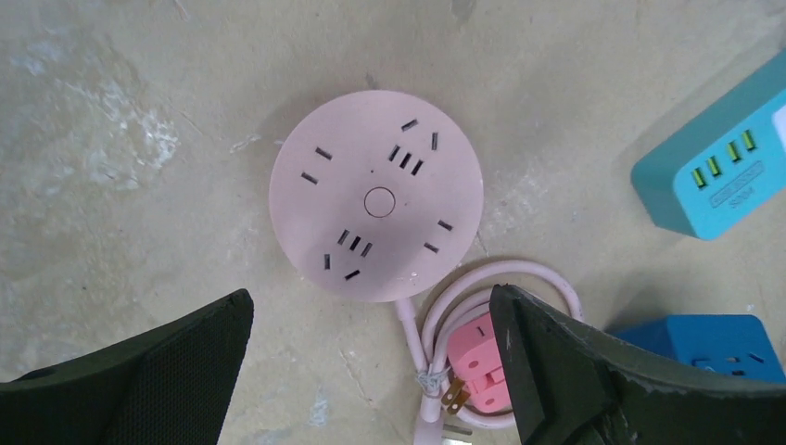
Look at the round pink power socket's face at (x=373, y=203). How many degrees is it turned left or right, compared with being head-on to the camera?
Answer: Right by 4 degrees.
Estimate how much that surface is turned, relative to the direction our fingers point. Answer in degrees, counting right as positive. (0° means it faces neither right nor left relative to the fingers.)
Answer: 9
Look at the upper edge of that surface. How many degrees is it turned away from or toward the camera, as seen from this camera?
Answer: Toward by 10 degrees.
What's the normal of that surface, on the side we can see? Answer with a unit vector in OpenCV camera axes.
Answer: (0.12, 0.23, -0.97)
